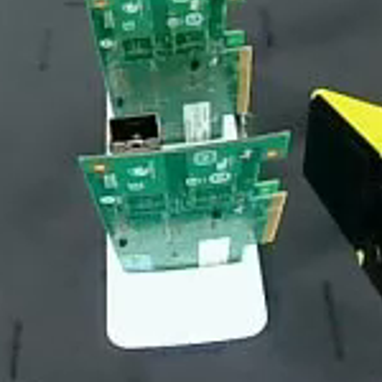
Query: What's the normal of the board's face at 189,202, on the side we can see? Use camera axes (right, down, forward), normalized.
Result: (0.11, 0.88, -0.45)
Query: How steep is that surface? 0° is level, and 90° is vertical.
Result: 89 deg
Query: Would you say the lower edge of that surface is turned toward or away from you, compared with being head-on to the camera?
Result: away from me
